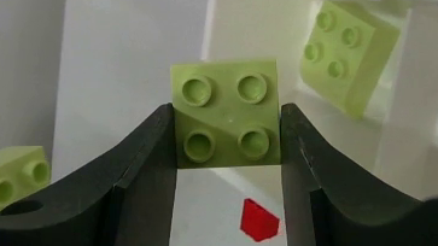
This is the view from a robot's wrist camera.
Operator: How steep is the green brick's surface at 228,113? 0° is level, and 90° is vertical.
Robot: 49°
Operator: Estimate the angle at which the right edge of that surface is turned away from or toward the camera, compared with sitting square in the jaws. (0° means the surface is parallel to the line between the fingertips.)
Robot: 0°
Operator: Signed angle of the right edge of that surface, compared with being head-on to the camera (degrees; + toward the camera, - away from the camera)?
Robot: 3
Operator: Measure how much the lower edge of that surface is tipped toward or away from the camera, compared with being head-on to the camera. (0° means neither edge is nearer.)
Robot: away by 2°
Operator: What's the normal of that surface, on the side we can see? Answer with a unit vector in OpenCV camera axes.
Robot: x=-0.07, y=0.06, z=-1.00
